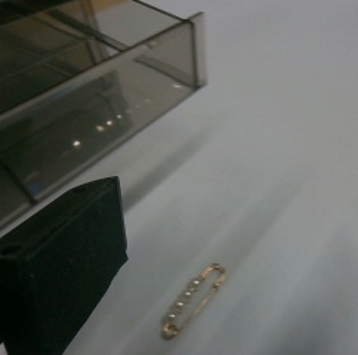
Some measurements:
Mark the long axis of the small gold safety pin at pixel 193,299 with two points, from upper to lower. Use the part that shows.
222,266 and 161,336
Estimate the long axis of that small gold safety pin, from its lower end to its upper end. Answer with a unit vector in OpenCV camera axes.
(0.70, -0.59, 0.40)
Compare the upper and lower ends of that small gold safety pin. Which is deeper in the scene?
The upper end
